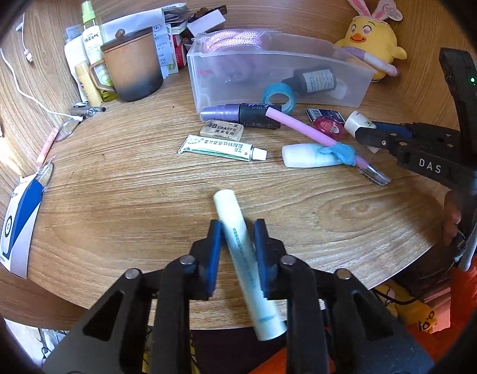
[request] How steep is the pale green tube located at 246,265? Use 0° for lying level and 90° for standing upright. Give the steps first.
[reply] Ends: upper 223,189; lower 271,339
Axis, lower to upper (right, down, forward): [-0.28, -0.81, 0.52]
Up: [-0.01, -0.54, -0.84]
Result: 0 deg
